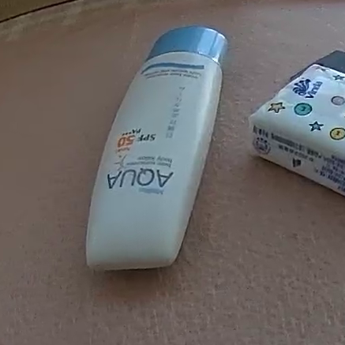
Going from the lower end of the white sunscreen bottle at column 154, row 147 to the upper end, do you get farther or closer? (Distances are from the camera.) Farther.
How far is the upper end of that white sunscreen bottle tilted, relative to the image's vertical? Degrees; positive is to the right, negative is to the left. 18
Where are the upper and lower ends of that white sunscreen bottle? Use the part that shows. column 201, row 25 and column 122, row 274
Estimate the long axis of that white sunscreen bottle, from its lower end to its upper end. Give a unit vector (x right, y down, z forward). x=0.17, y=-0.76, z=0.63
